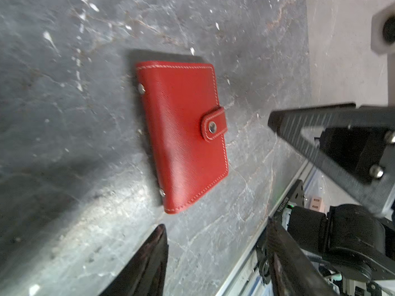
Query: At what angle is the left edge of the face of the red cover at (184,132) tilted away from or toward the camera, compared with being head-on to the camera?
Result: toward by 40 degrees
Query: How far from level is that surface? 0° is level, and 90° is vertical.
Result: 1 degree
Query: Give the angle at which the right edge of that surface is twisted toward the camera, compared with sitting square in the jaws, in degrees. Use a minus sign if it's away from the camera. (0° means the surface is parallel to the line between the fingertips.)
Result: -49
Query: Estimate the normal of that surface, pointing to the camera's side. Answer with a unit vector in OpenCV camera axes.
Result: (0.69, 0.09, -0.72)
